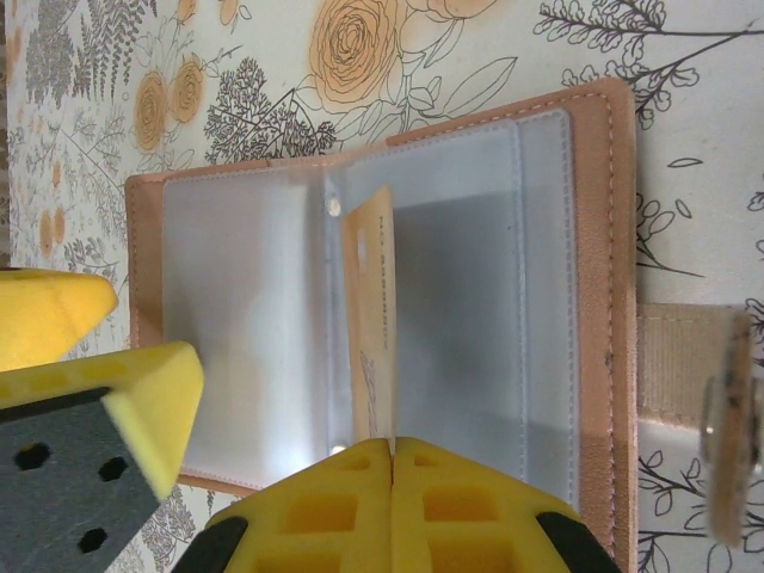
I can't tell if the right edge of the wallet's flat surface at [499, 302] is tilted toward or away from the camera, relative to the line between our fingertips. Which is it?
Toward.
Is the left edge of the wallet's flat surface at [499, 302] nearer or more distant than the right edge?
More distant.
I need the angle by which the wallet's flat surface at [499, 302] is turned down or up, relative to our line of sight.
Down by 4°.
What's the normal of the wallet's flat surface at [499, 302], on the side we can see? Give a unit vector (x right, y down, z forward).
[-0.66, 0.03, -0.75]
